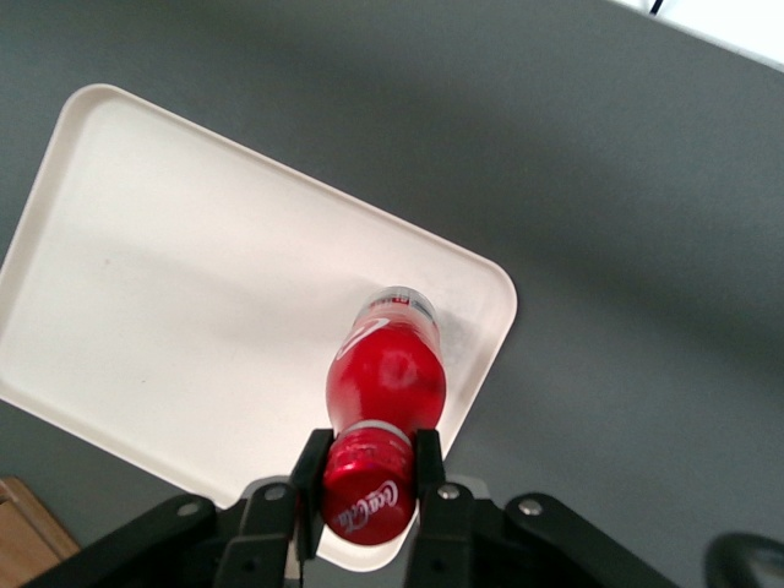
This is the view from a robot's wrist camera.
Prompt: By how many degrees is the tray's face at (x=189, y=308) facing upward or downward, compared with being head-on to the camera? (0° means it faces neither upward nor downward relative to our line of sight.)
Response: 5 degrees downward.

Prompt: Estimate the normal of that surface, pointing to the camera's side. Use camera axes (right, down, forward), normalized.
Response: x=-0.06, y=0.05, z=-1.00

